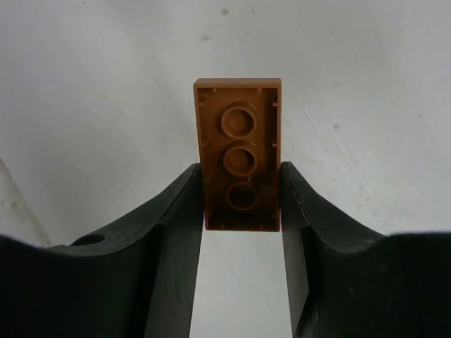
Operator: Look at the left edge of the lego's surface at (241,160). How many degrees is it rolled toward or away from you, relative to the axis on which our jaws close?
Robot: 0°
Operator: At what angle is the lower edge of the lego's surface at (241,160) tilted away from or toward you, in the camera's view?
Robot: away from me by 25°
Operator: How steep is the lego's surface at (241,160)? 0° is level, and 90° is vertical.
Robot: 23°
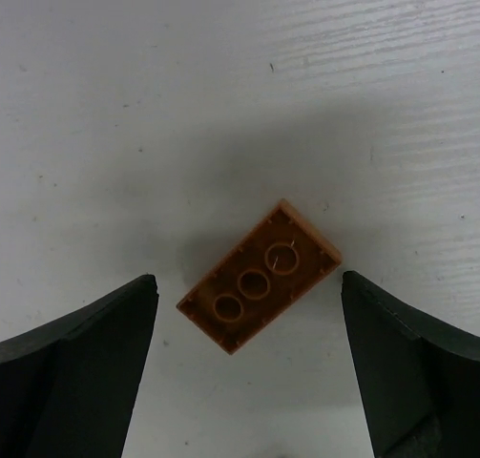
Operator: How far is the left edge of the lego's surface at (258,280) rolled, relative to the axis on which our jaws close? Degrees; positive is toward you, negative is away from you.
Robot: -11
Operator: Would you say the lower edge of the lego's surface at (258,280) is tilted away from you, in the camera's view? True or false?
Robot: true
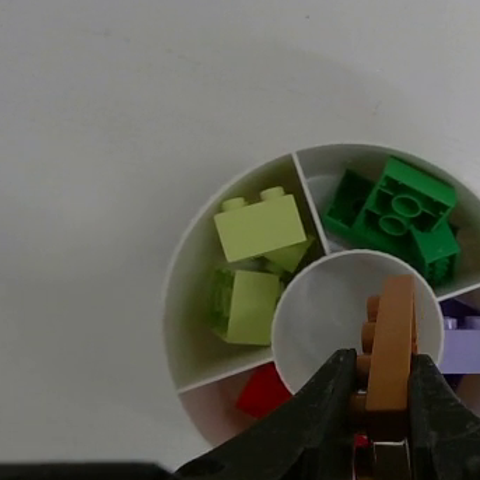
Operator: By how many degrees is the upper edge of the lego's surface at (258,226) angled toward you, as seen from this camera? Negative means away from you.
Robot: -4
